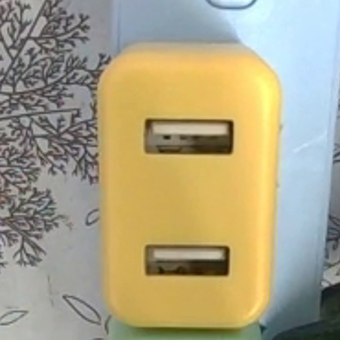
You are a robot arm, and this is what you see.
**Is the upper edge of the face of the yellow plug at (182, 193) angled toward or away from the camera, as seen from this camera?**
Toward

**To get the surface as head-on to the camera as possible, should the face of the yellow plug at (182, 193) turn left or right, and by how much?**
0°

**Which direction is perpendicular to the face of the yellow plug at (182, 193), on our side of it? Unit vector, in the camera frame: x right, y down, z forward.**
(-0.02, 0.17, -0.99)

